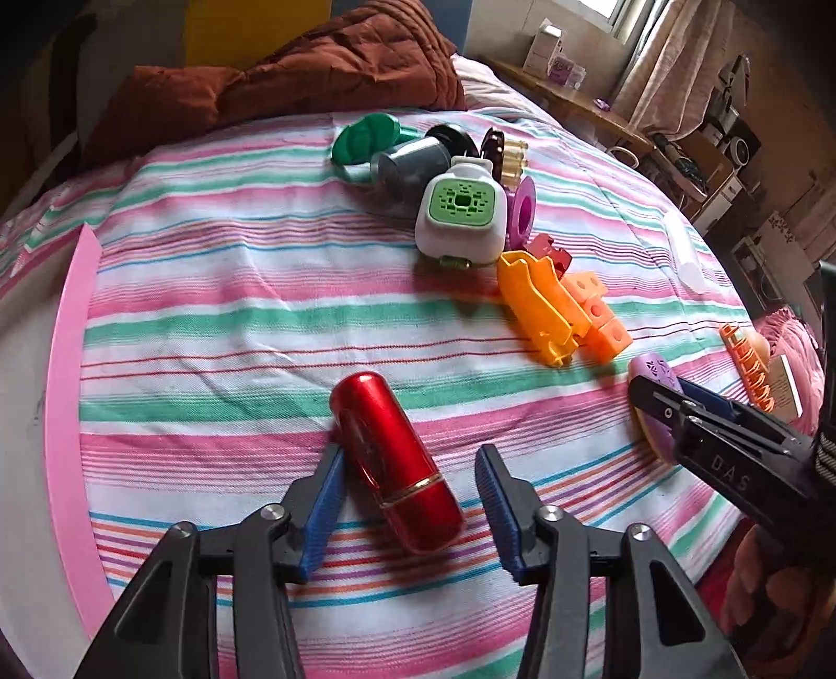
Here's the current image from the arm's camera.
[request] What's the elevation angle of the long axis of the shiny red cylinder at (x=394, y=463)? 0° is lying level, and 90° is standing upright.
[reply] 1 degree.
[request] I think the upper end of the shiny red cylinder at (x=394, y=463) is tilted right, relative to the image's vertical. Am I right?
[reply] No.
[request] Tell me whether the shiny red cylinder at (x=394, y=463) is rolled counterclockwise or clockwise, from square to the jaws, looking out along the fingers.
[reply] Counterclockwise.
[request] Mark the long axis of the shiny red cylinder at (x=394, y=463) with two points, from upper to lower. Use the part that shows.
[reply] (x=349, y=376) and (x=443, y=548)
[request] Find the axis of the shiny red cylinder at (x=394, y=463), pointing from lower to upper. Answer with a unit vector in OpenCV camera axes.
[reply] x=-0.49, y=-0.79, z=0.38
